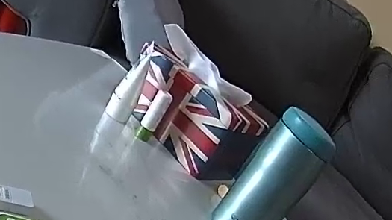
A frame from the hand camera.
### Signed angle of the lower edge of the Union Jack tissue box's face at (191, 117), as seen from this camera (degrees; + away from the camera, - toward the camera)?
-3

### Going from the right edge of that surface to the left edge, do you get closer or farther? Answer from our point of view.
farther

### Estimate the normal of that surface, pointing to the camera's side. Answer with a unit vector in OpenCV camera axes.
(-0.51, -0.05, -0.86)

